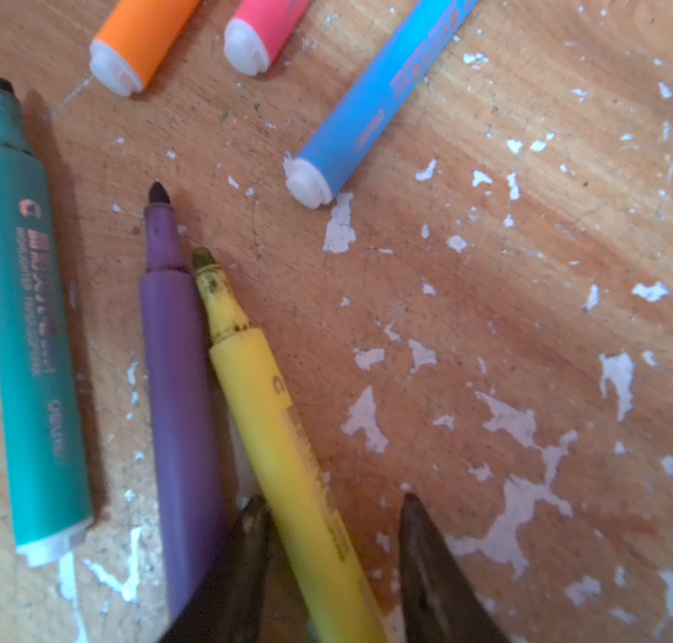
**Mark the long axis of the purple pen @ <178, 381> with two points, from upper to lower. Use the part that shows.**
<158, 181> and <201, 608>

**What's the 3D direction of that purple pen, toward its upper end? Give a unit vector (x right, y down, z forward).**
[-0.17, -0.98, 0.11]

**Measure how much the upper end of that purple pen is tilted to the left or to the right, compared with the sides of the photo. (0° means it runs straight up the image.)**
6° left.

